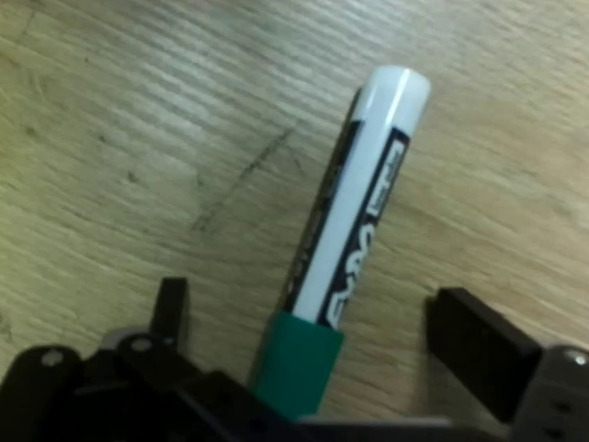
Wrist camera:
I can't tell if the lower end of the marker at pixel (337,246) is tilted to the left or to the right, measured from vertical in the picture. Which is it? Left.
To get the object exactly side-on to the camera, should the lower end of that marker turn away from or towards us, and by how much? Turn it 4° away from us.
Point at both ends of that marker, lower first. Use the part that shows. (280,414) and (399,66)
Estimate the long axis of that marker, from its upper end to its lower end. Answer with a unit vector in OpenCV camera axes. (-0.31, 0.95, -0.08)
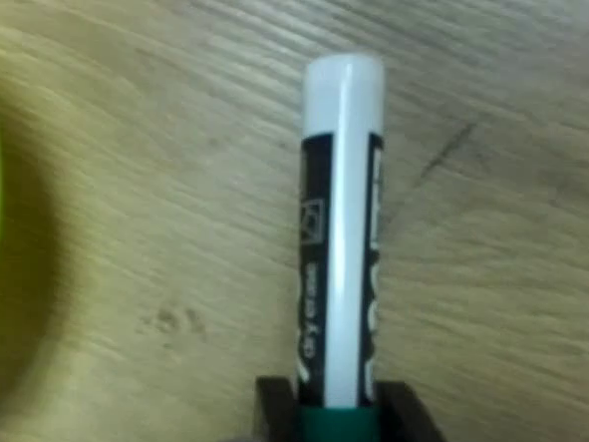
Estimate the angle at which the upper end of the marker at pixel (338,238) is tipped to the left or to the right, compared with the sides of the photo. 2° right.
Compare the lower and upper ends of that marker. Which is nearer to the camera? Lower.
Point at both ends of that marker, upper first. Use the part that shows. (346,54) and (331,407)
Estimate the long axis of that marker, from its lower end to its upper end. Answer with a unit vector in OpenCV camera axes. (0.03, -0.98, 0.18)
